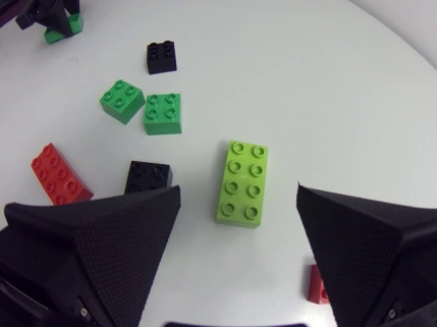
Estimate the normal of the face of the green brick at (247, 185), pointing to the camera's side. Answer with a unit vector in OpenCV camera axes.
(0.00, -0.41, -0.91)

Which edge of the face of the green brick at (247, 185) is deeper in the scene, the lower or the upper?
The upper edge

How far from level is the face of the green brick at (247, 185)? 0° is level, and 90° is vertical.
2 deg

